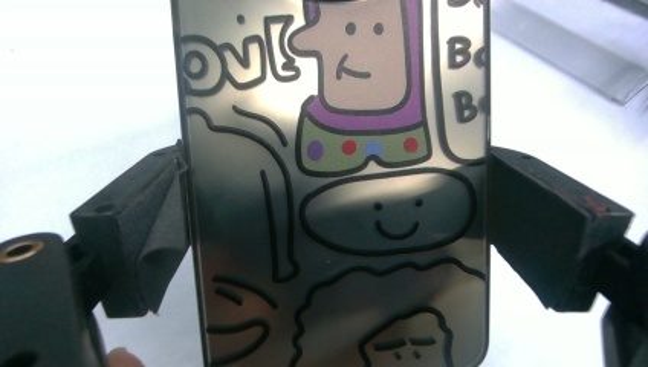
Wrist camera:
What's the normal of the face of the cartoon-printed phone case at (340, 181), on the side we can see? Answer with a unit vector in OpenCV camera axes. x=0.14, y=0.08, z=-0.99
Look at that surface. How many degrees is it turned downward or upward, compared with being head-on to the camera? 5 degrees down
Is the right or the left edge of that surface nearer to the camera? left
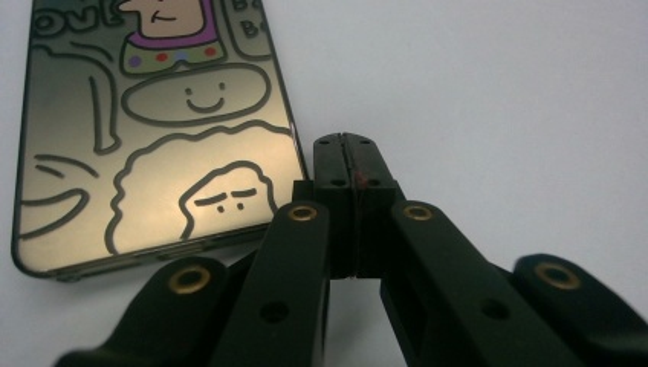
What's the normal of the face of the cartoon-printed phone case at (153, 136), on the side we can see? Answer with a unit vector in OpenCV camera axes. x=0.10, y=-0.39, z=-0.91
